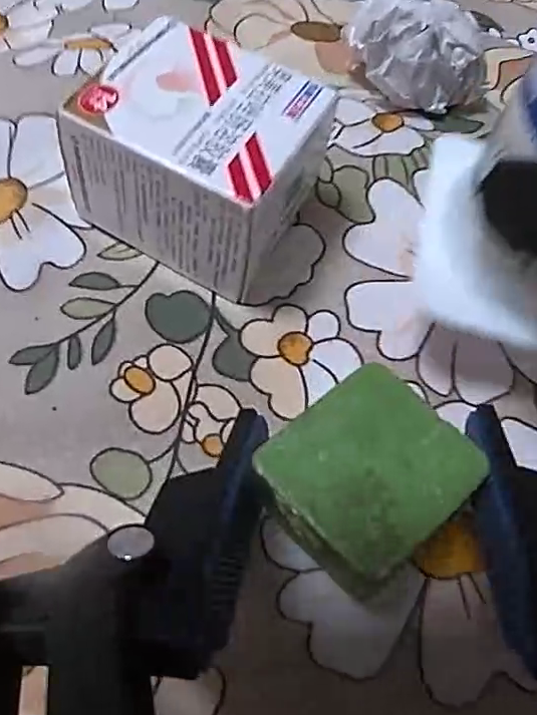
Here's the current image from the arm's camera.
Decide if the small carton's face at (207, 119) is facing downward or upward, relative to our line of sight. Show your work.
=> Normal (right, down, forward): [0.10, -0.37, -0.92]
Result: Upward
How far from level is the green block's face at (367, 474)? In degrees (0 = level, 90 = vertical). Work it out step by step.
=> Normal (right, down, forward): [0.03, -0.45, -0.89]
Up: [0.04, -0.49, -0.87]
Result: 3 degrees
